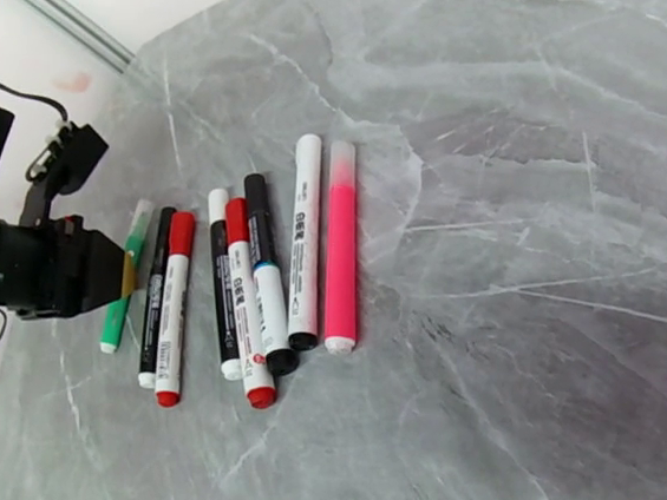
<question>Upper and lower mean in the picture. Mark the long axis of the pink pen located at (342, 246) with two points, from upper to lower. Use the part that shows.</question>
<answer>(344, 142) and (341, 351)</answer>
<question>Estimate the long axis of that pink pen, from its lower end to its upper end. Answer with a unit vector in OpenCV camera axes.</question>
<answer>(0.01, -0.86, 0.50)</answer>
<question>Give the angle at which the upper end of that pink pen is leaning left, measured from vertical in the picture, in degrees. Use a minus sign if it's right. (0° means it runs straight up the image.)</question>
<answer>-1</answer>
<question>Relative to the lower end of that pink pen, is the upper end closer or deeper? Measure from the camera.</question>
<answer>Deeper.</answer>
